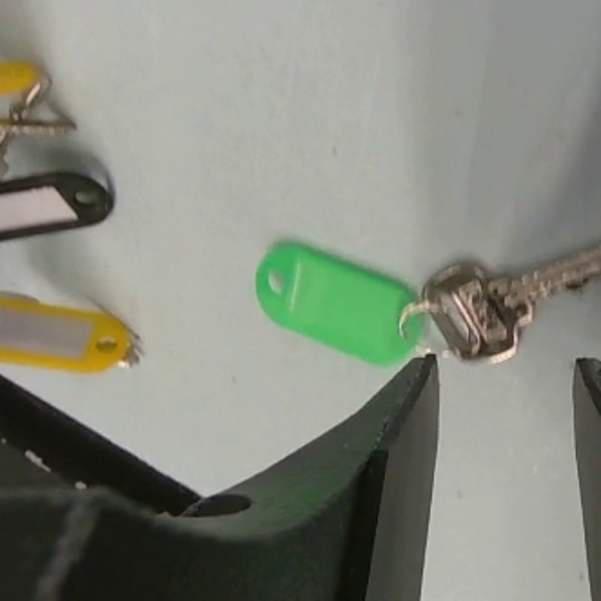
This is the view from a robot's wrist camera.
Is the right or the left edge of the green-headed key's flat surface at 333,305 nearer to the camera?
Right
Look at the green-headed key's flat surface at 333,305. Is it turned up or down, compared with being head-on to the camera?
Down
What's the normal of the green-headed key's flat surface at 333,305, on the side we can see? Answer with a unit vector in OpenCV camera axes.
(-0.57, 0.33, -0.75)
